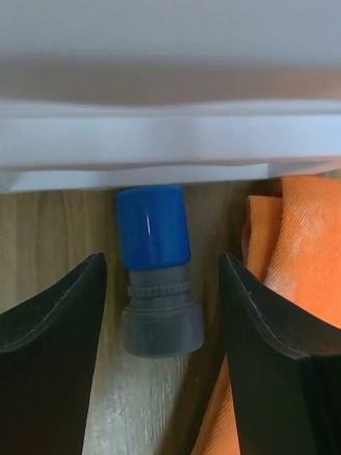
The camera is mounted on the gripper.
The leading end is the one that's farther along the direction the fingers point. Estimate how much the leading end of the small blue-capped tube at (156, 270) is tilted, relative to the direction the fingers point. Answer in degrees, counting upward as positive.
35
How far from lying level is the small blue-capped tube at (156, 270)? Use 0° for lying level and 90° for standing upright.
5 degrees
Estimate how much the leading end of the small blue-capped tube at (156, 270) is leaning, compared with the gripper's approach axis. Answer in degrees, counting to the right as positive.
-6
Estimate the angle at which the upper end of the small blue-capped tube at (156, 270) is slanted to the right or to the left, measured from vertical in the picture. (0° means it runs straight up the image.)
to the left by 5 degrees
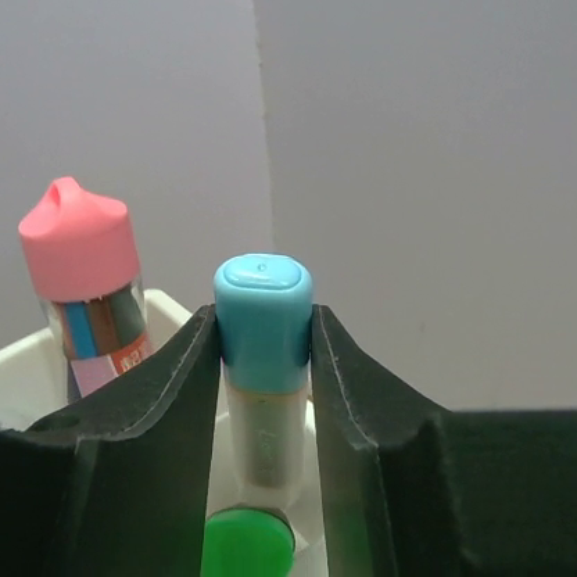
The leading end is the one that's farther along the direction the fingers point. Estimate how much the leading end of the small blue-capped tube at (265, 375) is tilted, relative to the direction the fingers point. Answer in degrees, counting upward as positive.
71
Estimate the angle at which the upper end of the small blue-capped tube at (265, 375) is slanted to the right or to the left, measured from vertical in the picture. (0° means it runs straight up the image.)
to the left by 2 degrees
